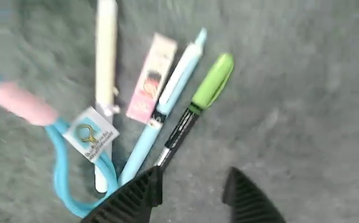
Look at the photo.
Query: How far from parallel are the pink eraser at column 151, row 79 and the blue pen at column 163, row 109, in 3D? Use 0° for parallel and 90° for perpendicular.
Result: 6 deg
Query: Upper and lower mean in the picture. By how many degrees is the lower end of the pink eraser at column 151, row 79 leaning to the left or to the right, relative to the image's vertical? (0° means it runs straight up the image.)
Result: 21 deg left
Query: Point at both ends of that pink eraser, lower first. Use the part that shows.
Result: column 136, row 119 and column 167, row 37
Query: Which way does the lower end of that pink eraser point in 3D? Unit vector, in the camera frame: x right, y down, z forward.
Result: x=-0.38, y=0.92, z=0.09
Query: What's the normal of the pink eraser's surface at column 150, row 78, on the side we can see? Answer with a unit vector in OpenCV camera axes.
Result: x=0.04, y=0.11, z=-0.99
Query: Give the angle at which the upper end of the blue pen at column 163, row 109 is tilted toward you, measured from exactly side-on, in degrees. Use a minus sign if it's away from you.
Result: 5
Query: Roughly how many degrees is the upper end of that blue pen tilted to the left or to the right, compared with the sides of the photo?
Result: 28 deg right
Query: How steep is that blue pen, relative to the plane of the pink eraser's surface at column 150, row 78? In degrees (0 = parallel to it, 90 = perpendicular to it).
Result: 1 deg
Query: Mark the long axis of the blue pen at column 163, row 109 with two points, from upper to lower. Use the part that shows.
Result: column 205, row 29 and column 122, row 186
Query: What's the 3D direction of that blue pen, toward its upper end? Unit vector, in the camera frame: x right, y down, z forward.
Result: x=0.48, y=-0.88, z=-0.06
